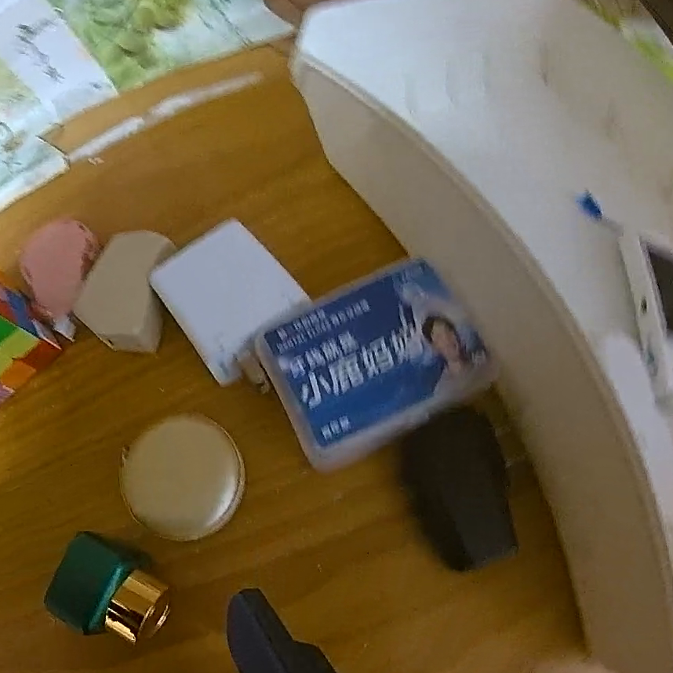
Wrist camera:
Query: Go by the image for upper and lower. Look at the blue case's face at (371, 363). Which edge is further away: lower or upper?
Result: The upper edge.
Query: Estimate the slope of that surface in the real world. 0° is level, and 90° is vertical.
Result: 0°.
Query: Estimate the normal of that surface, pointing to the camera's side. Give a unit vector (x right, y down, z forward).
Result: x=-0.02, y=-0.44, z=-0.90
